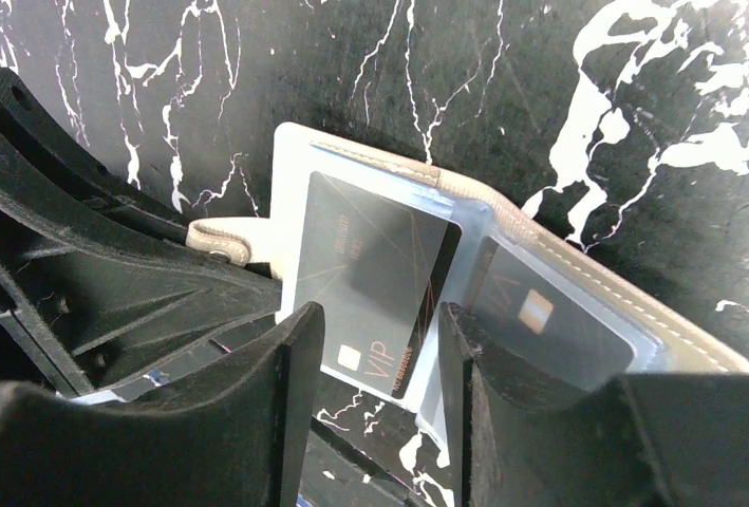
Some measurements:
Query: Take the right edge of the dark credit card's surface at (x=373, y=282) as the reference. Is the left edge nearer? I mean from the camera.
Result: No.
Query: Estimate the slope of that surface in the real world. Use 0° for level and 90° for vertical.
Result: 3°.
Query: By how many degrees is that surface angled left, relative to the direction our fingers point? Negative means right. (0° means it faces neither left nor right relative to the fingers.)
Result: 30
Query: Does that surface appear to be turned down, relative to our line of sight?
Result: Yes.
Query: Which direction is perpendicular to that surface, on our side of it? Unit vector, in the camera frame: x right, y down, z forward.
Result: (-0.50, 0.40, -0.76)
